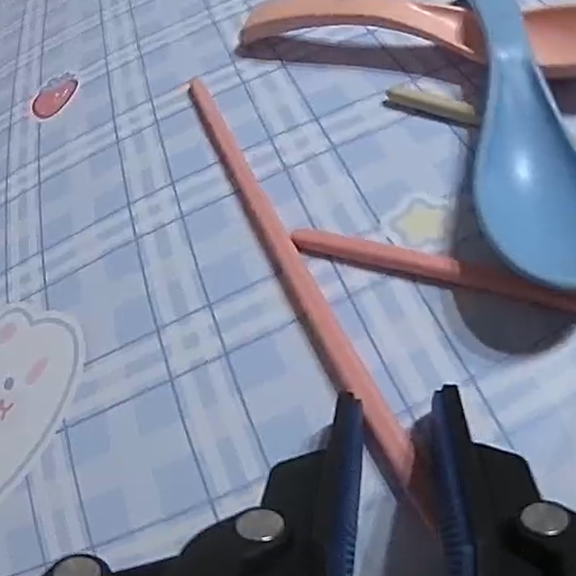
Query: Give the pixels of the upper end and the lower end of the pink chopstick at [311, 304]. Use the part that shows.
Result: [192, 81] and [441, 522]
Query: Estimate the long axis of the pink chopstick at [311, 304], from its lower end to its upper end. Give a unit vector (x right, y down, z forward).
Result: (-0.39, -0.72, 0.57)
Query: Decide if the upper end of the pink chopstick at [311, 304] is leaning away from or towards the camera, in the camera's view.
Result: away from the camera
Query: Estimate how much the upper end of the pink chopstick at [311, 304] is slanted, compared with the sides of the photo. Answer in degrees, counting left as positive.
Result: 29
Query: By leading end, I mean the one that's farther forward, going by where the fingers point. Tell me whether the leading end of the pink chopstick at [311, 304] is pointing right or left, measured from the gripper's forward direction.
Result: left
